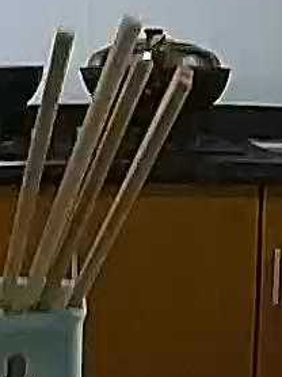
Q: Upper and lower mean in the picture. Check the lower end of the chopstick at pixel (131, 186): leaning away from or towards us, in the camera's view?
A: Away.
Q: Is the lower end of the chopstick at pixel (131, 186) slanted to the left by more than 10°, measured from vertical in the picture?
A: Yes.
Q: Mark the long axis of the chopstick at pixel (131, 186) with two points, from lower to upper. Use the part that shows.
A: (72, 306) and (190, 67)
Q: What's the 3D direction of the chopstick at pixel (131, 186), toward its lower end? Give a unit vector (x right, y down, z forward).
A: (-0.40, 0.81, 0.42)
